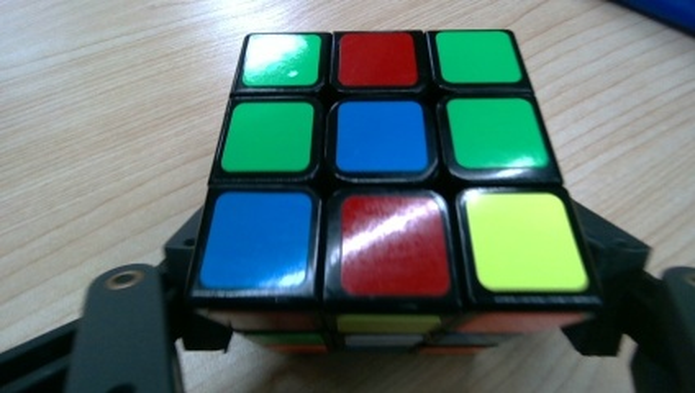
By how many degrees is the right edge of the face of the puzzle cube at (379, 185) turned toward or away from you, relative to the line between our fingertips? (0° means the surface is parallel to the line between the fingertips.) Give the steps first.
Normal (right, down, forward): x=-0.05, y=-0.50, z=-0.86
Line between the fingertips: x=1.00, y=0.00, z=0.00
Result: 3° toward
